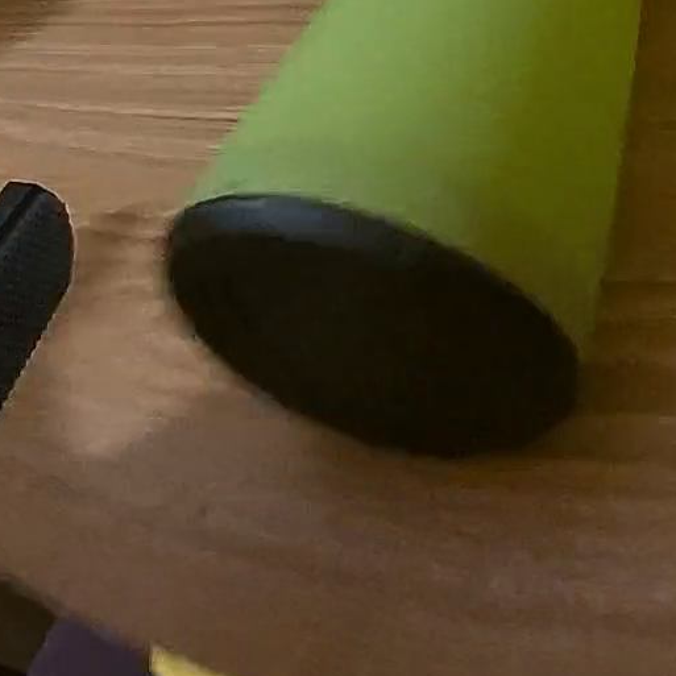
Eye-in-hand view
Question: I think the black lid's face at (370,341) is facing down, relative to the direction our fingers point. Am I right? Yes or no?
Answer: Yes

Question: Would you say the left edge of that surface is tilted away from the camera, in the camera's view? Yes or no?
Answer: Yes

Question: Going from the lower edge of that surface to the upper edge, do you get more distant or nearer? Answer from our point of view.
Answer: Nearer

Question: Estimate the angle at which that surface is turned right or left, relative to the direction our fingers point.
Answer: Left by 14 degrees

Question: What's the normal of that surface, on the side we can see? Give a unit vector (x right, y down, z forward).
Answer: [-0.30, 0.80, -0.52]

